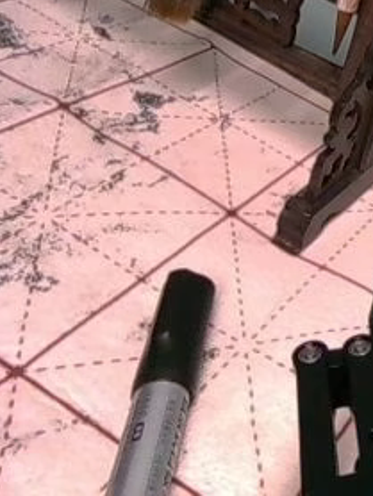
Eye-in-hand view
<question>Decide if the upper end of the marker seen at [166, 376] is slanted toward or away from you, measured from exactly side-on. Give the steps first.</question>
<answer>Ends: upper [191, 271]; lower [138, 495]
Axis, lower to upper (right, down, forward): x=0.14, y=-0.77, z=0.62
Result: Away from me.</answer>
